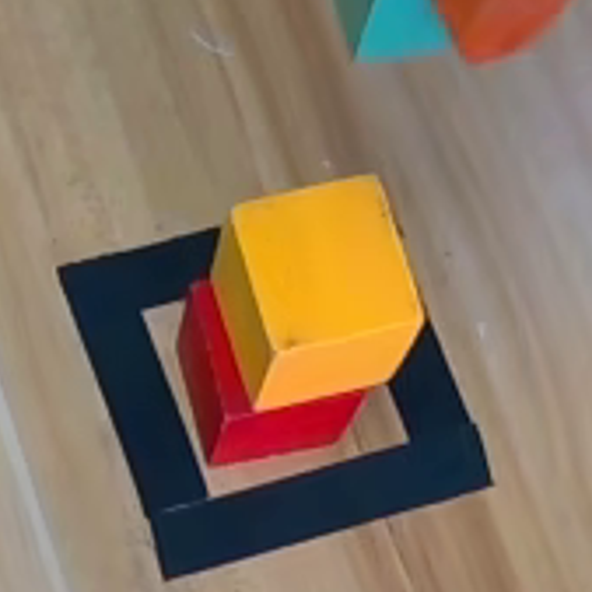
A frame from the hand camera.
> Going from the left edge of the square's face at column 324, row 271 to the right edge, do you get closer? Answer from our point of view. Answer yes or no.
No.
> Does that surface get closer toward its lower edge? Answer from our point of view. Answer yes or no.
Yes.
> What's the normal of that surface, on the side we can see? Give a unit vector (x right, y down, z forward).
(0.17, -0.42, -0.89)
